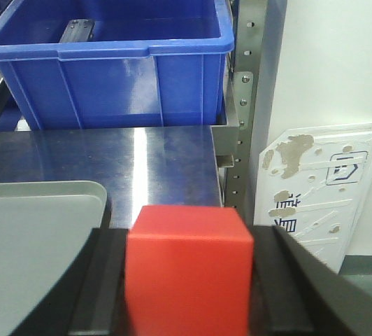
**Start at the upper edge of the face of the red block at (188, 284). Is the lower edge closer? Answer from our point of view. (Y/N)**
N

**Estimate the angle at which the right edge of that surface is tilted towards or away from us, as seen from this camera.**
4 deg away from us

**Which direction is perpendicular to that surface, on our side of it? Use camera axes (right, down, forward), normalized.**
x=0.05, y=0.22, z=-0.97

